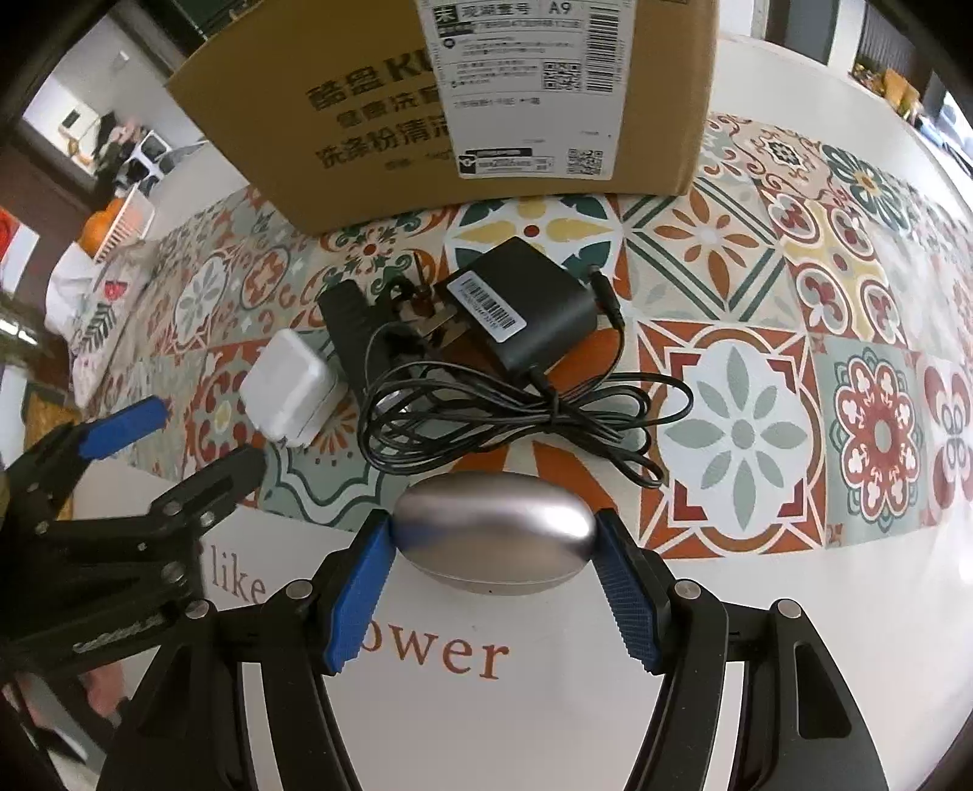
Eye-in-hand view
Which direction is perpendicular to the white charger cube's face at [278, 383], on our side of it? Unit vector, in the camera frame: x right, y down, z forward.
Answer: (-0.21, -0.30, -0.93)
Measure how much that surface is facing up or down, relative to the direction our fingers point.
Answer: Up by 29°.
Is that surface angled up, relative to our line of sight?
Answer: Yes.
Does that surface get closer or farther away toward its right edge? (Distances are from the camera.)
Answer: Closer.
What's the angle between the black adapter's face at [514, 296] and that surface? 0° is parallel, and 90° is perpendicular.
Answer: 8°.
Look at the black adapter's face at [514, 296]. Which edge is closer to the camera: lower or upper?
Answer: Lower.
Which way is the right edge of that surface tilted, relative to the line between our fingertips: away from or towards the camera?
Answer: Towards.
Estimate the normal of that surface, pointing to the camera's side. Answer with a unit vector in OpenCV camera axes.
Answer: (-0.22, -0.42, -0.88)
